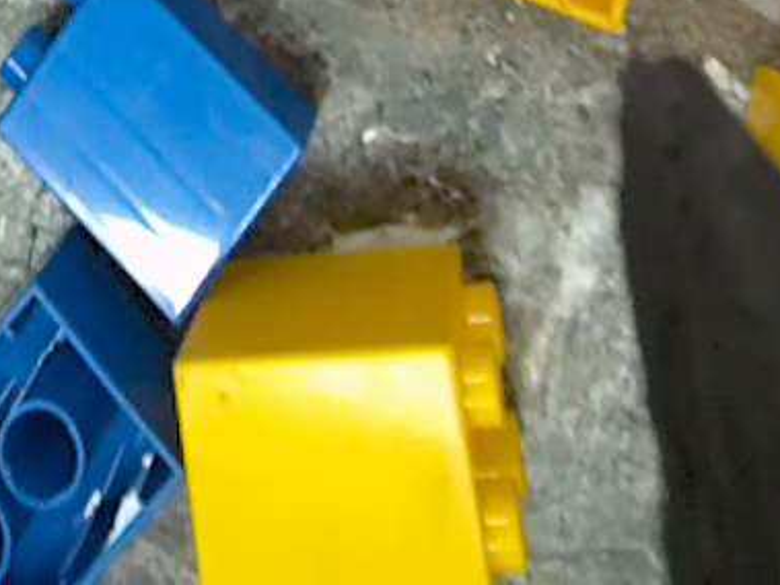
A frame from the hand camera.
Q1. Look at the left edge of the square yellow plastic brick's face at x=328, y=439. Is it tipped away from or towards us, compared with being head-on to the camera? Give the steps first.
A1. Normal (right, down, forward): (-0.10, 0.39, -0.92)
Result: Away from us

